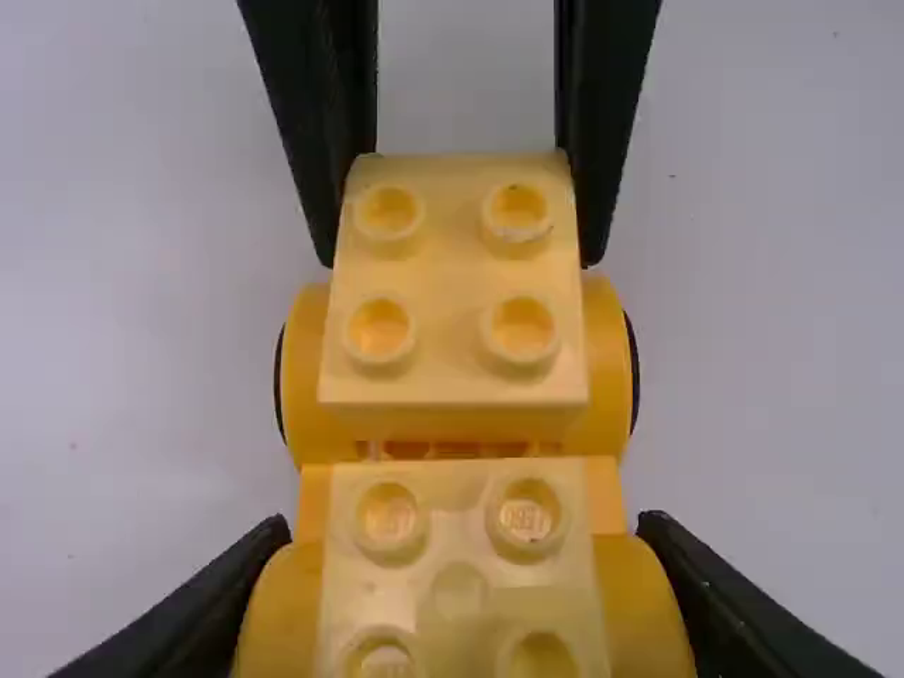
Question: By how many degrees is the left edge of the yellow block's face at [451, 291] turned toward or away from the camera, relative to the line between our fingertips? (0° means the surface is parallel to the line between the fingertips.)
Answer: away from the camera by 2°

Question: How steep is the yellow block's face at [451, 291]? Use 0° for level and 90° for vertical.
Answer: 9°

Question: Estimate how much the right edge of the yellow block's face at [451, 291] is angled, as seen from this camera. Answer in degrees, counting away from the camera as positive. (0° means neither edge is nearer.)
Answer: -4

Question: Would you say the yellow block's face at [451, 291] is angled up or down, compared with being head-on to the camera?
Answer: up

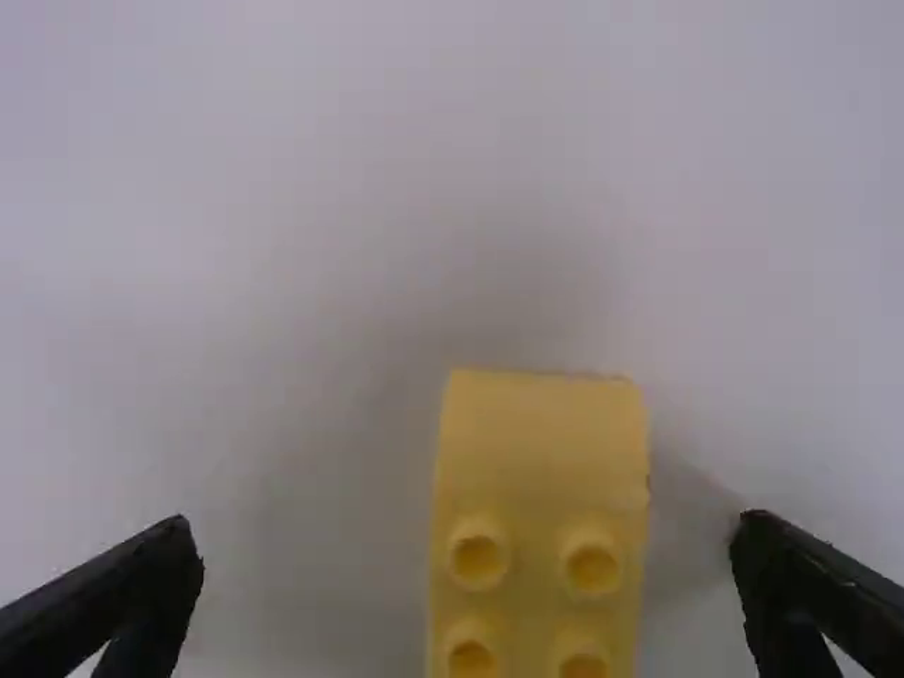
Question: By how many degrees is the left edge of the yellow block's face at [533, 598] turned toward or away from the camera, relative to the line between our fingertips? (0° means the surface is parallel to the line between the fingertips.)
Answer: away from the camera by 3°

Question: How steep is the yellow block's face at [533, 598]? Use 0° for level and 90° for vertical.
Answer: 3°

